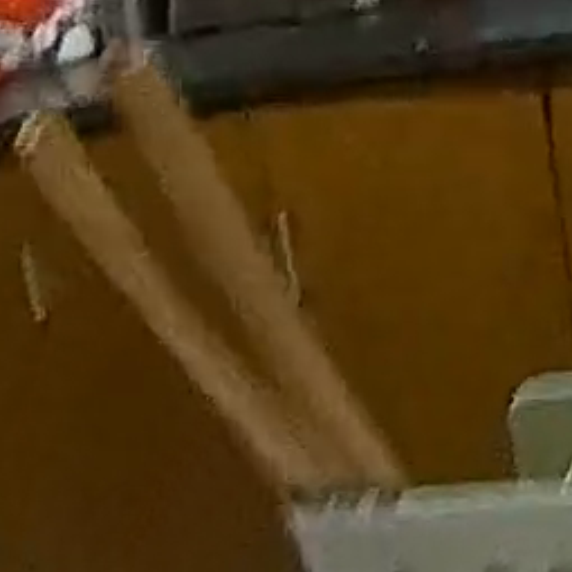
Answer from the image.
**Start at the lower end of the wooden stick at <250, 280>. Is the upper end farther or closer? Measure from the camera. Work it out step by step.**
Ends: upper <127, 55>; lower <386, 497>
Axis, lower to upper (right, down, forward): [-0.49, -0.78, -0.39]
Result: Closer

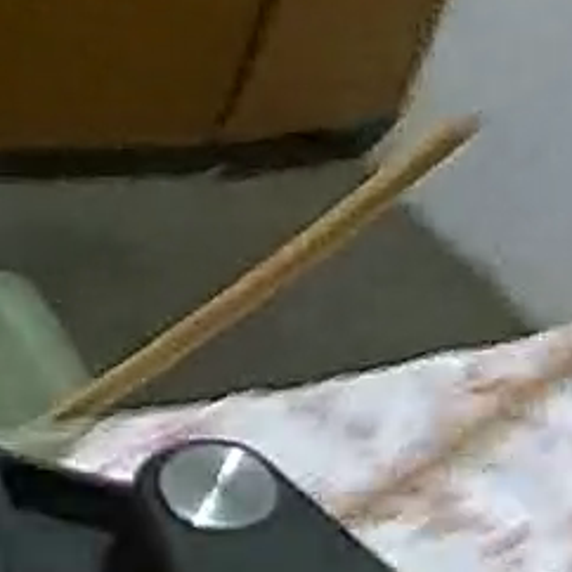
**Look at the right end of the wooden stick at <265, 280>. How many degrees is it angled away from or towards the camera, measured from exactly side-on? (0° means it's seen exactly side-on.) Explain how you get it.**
Ends: right <473, 114>; left <45, 430>
Axis, left to right (right, down, forward): [0.70, -0.48, -0.52]
Result: Towards by 33 degrees

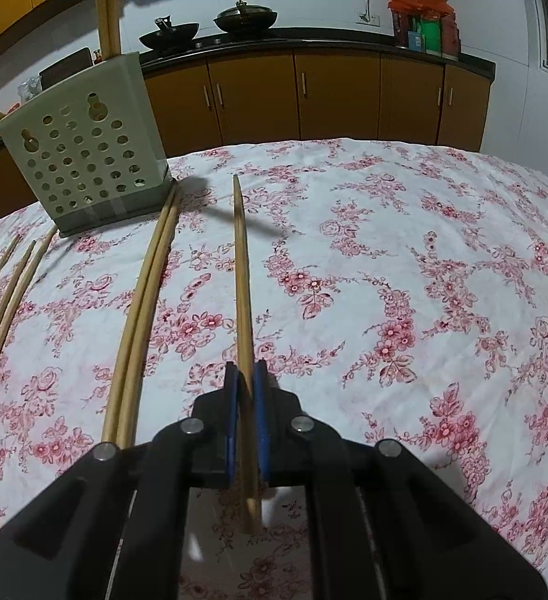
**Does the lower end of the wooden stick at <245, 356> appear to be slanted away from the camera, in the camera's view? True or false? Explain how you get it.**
Ends: lower <251, 533>; upper <238, 175>
Axis, upper to lower (right, down, forward): [0.10, 0.77, -0.63]
Result: False

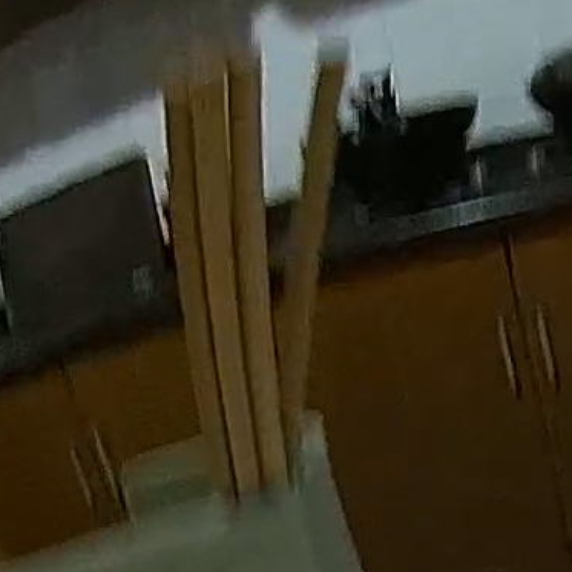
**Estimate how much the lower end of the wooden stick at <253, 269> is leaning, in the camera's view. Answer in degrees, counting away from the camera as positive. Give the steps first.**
Ends: lower <276, 489>; upper <245, 50>
Axis, upper to lower (right, down, forward): [0.07, 0.85, 0.53]
Result: 33

